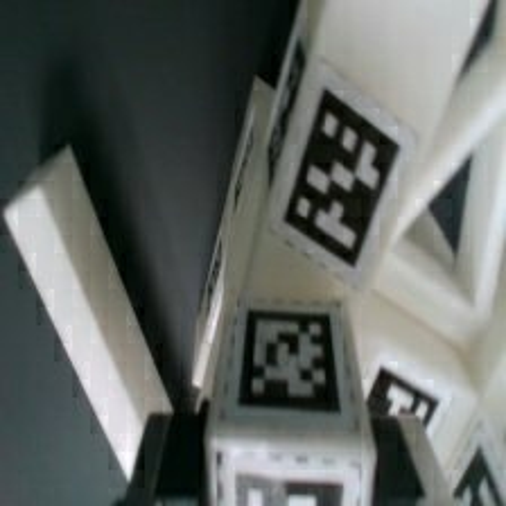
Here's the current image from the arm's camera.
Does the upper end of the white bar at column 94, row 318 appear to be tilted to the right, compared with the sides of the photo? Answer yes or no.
No.
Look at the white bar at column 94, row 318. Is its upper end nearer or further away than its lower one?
Nearer.
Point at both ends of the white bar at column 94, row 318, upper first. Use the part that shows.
column 34, row 175 and column 149, row 450
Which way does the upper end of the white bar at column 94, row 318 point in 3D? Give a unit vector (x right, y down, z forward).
[-0.38, -0.82, -0.43]
